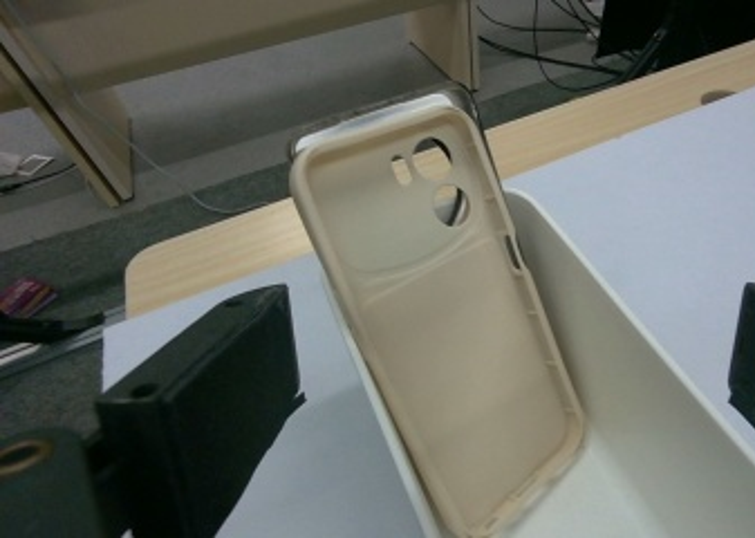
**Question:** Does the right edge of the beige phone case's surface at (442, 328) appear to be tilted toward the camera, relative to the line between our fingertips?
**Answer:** No.

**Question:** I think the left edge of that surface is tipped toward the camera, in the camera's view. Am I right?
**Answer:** Yes.

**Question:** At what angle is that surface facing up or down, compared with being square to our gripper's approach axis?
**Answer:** Up by 21 degrees.

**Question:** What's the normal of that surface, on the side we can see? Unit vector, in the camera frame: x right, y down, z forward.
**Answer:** (0.37, -0.05, -0.93)

